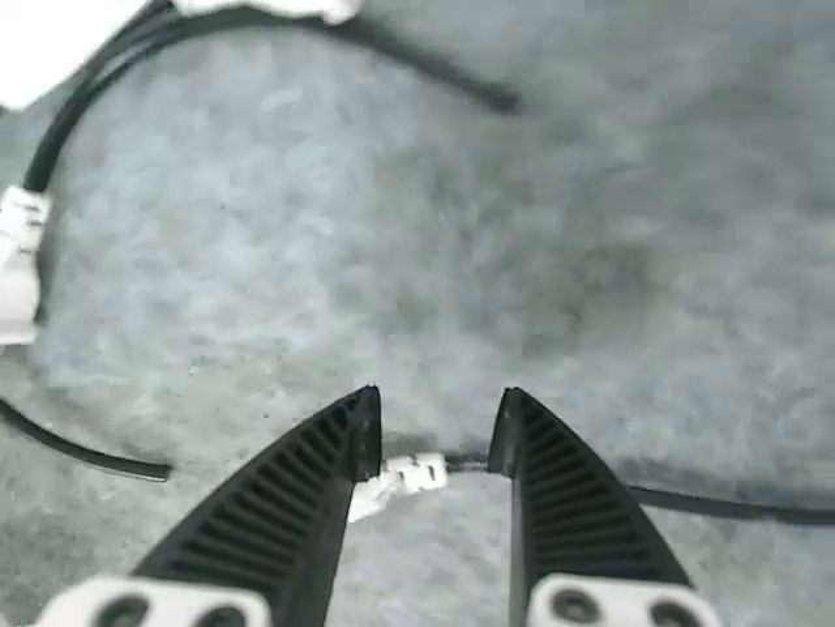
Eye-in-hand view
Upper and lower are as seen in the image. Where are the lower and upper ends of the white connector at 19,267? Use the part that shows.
15,347 and 24,188

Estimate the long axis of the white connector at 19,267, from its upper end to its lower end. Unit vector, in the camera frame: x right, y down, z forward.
(-0.20, 0.95, 0.22)

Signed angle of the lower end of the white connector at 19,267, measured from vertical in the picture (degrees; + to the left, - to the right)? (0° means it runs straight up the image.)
3

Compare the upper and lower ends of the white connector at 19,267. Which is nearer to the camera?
The upper end.

